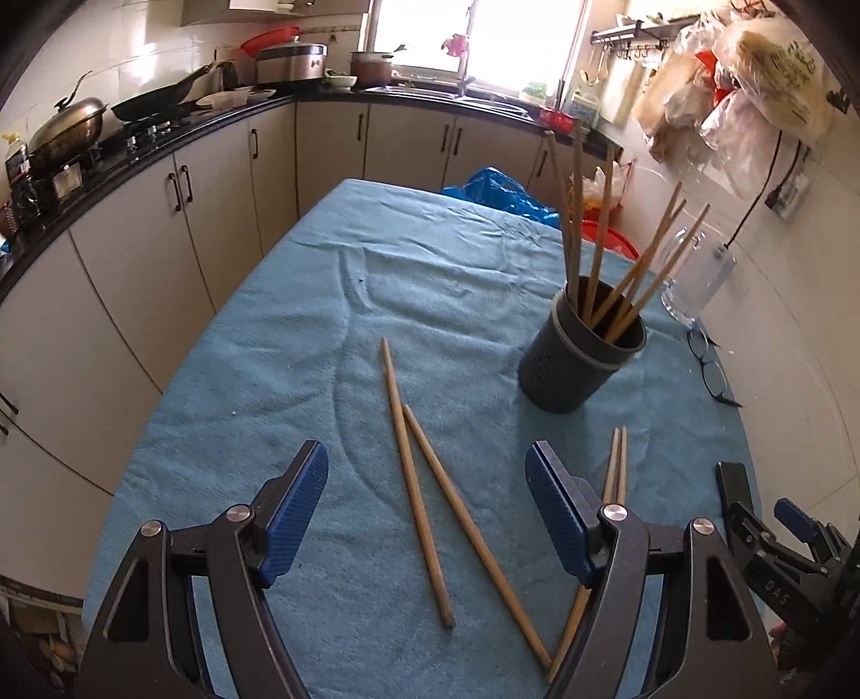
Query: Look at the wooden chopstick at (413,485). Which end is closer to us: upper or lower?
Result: The lower end
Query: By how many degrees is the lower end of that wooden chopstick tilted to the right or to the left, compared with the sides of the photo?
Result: 13 deg to the right
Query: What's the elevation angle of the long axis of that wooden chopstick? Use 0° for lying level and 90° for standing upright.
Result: 0 deg
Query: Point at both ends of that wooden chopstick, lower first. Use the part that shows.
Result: (450,629) and (382,338)
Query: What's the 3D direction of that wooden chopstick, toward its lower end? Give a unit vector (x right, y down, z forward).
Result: x=0.23, y=0.78, z=-0.59
